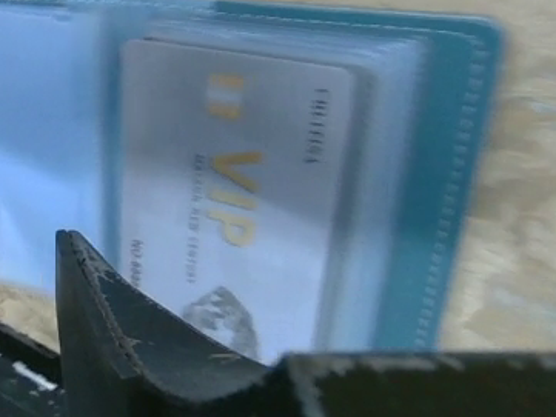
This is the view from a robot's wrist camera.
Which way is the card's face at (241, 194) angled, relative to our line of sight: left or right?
Left

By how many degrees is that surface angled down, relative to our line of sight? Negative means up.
25

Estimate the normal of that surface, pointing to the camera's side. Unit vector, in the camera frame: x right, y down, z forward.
x=-0.30, y=0.41, z=-0.86

